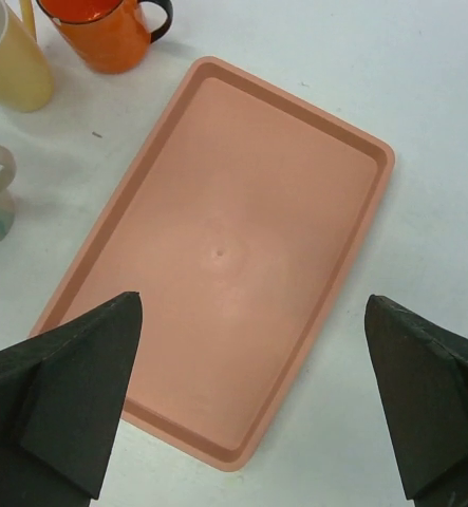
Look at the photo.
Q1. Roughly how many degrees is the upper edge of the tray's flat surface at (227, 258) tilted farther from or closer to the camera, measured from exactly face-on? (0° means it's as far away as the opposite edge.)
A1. 9° farther

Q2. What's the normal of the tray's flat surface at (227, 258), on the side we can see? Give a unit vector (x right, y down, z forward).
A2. x=-0.08, y=-0.16, z=-0.98

